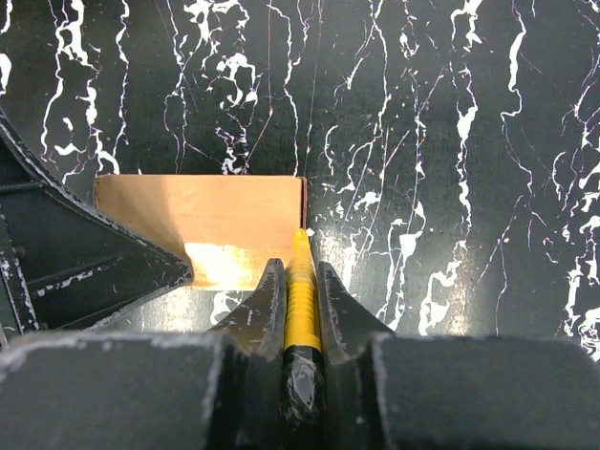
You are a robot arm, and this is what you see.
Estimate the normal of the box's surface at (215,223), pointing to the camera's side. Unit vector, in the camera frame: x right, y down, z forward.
(-0.01, 0.04, -1.00)
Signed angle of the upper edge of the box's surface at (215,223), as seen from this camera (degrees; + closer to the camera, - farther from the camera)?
2
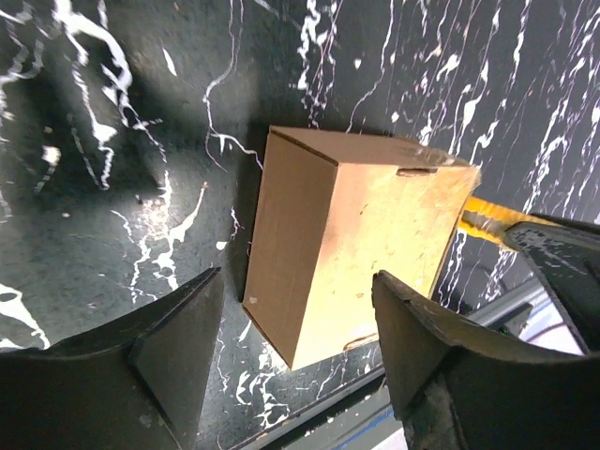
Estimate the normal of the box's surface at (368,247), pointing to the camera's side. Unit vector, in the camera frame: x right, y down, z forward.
(0.53, 0.42, -0.74)
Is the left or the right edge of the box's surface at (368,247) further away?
The right edge
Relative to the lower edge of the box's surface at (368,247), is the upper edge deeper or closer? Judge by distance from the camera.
Closer
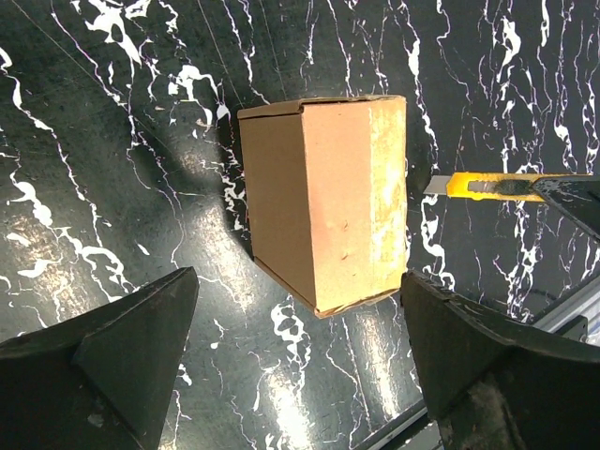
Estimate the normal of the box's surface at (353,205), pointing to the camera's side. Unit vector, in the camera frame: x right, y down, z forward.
(0.43, 0.23, -0.87)
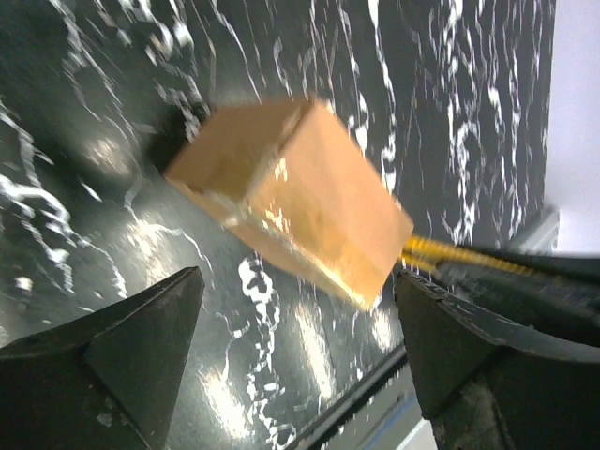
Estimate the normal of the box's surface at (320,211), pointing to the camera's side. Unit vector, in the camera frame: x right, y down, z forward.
(0.61, 0.18, -0.77)
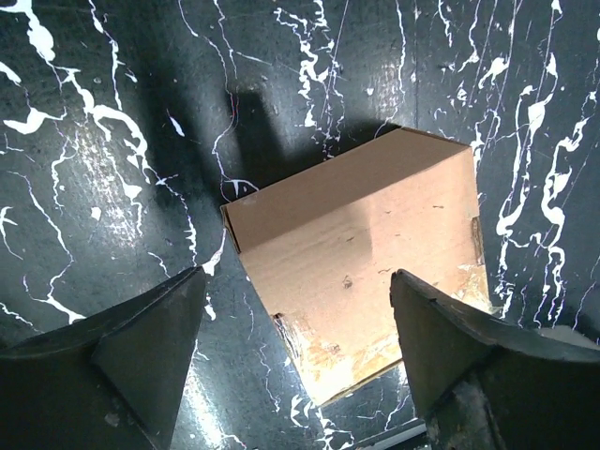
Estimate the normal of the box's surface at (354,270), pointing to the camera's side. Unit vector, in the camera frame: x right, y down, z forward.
(0.29, 0.38, -0.88)
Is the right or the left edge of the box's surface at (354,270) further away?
The right edge
